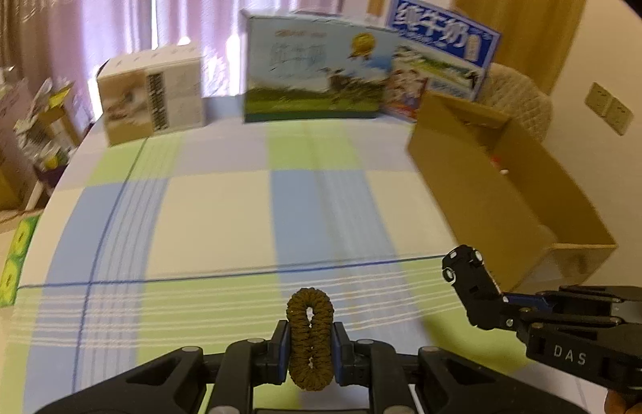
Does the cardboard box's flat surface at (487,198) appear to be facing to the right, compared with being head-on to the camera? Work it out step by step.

Normal (right, down, forward): x=-0.98, y=0.03, z=-0.18
Result: Nope

